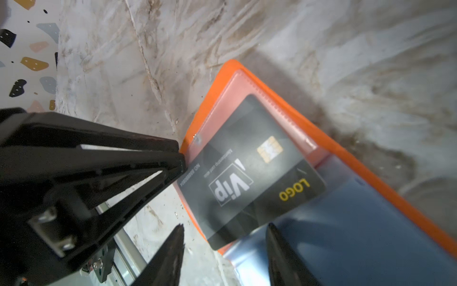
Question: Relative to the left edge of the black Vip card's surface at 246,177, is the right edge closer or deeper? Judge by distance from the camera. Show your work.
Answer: Normal (right, down, forward): (-0.55, 0.12, -0.83)
Result: closer

